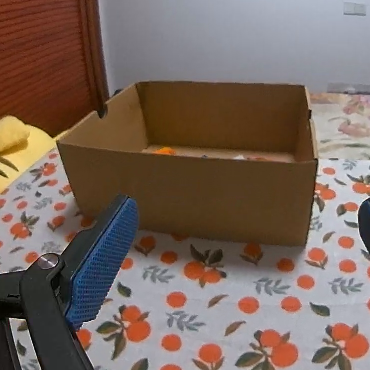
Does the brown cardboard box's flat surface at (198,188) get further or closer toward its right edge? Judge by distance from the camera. closer
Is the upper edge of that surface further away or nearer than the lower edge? nearer
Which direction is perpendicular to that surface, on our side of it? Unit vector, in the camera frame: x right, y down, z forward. [-0.28, 0.63, -0.72]
